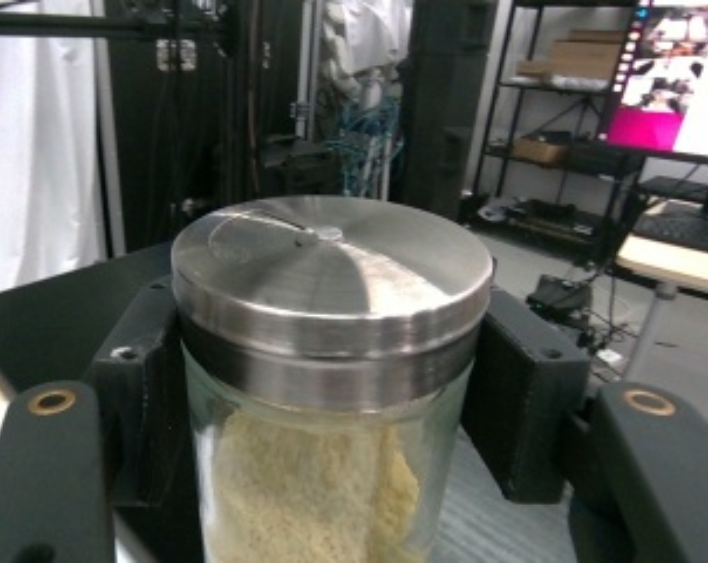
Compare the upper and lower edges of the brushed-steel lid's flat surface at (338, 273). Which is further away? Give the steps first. Normal (right, down, forward): x=0.09, y=-0.88, z=-0.47
Result: upper
